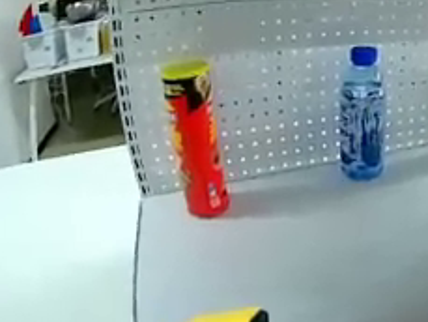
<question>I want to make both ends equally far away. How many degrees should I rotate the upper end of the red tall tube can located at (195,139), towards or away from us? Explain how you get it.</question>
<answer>Ends: upper (184,61); lower (213,216)
Axis, lower to upper (right, down, forward): [-0.18, -0.87, -0.45]
Result: Turn it 24 degrees away from us.</answer>
